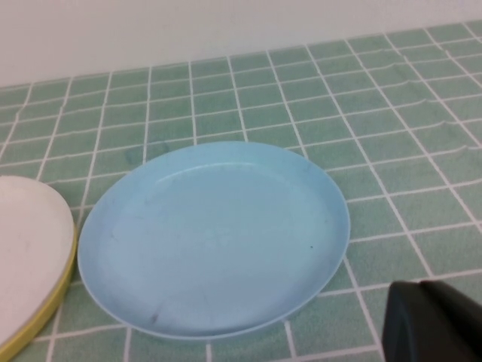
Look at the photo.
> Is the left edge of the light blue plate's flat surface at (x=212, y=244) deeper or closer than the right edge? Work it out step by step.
Normal (right, down, forward): (-0.07, -0.73, -0.68)
Result: deeper
